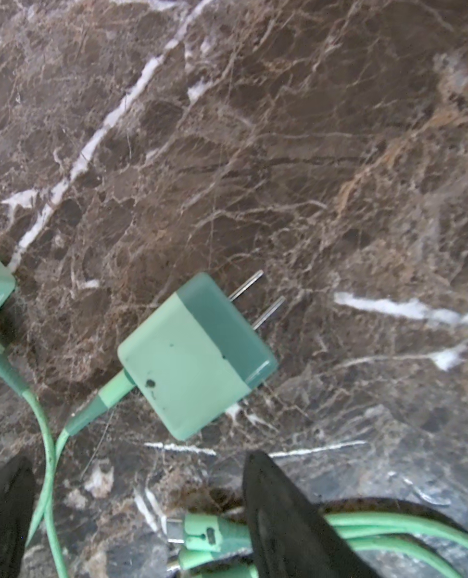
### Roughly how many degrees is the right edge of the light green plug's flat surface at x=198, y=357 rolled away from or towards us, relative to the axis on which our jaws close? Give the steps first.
Normal (right, down, forward): (0.02, -0.01, -1.00)
Line between the fingertips: (0.96, 0.00, 0.29)
Result: towards by 16°

